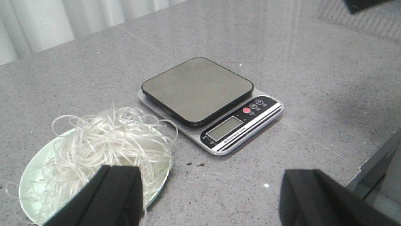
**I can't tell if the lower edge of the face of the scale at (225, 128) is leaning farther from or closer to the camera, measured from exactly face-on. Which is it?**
Closer.

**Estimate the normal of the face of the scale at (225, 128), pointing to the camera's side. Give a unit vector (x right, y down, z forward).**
[0.01, -0.72, -0.69]

